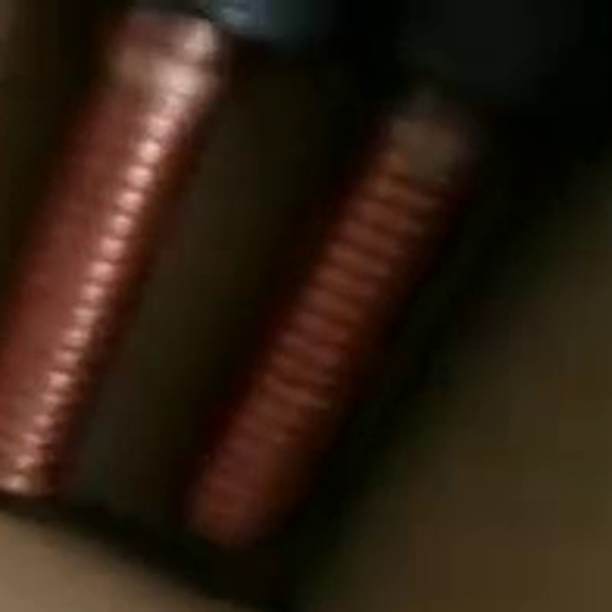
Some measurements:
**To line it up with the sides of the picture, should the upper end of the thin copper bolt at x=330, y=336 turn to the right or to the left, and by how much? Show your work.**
Ends: upper x=461, y=102; lower x=214, y=543
Result: Turn it 29 deg left

